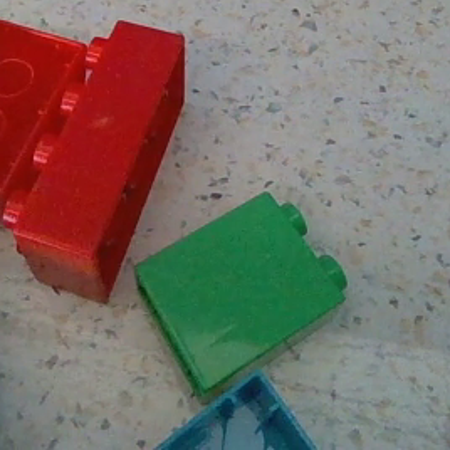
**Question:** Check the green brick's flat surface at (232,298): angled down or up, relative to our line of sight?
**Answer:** Up

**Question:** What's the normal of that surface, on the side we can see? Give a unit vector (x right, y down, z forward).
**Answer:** (0.06, -0.38, -0.92)

